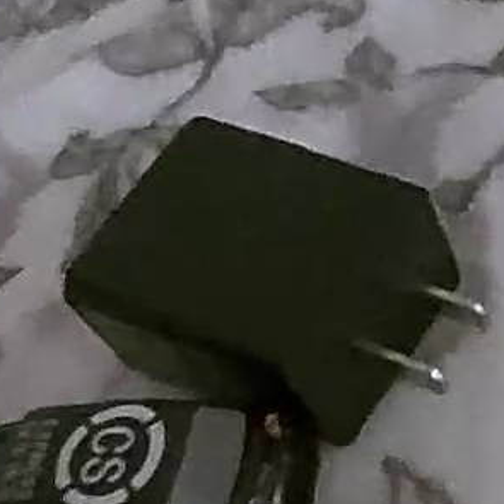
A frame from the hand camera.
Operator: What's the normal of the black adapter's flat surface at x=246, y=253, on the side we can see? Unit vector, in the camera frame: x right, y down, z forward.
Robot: x=-0.37, y=-0.57, z=-0.74
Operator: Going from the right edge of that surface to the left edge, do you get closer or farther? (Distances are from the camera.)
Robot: farther
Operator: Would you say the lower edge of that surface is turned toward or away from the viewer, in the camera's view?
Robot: toward the viewer
